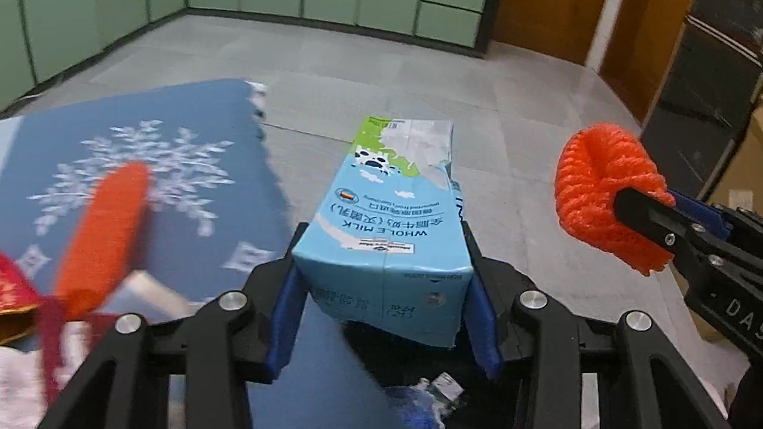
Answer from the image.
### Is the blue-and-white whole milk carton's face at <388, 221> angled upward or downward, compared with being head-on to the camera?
Up

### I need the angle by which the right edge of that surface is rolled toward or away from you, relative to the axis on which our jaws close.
1 degree away

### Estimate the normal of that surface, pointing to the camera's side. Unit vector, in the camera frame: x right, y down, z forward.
(0.02, -0.84, -0.54)

